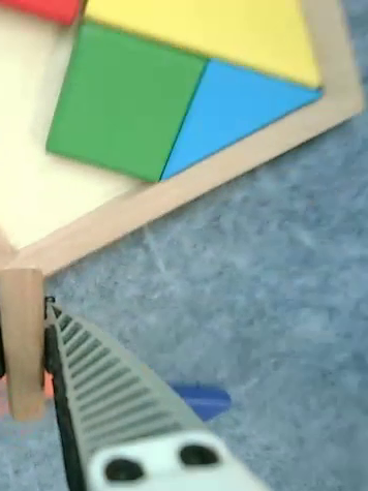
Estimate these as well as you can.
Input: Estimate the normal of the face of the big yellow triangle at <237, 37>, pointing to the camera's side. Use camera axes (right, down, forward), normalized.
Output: [0.27, 0.39, -0.88]
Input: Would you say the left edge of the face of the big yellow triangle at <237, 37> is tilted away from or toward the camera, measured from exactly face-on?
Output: toward the camera
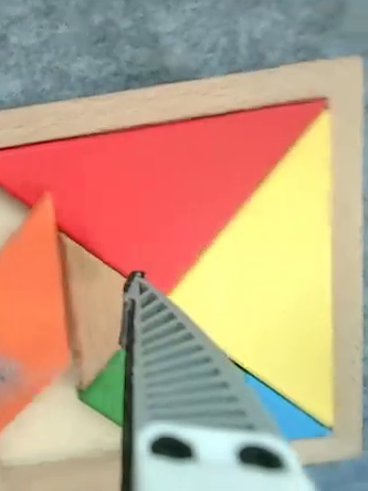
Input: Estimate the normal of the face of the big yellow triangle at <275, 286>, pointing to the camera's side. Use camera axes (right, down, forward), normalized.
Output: [0.34, 0.23, -0.91]
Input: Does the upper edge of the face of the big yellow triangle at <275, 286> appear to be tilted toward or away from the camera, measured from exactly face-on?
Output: toward the camera
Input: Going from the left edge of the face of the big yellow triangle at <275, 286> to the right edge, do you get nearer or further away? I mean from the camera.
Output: further away
